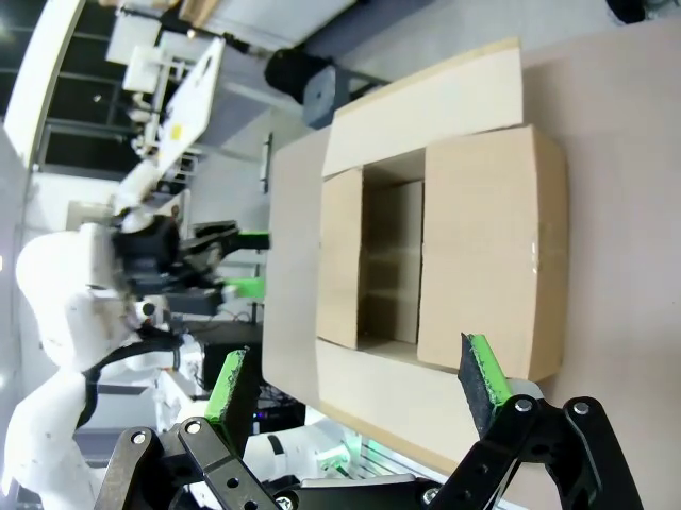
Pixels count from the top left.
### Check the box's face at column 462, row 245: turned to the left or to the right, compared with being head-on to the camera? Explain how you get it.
Normal (right, down, forward): x=-0.80, y=-0.08, z=-0.59
Result: Left

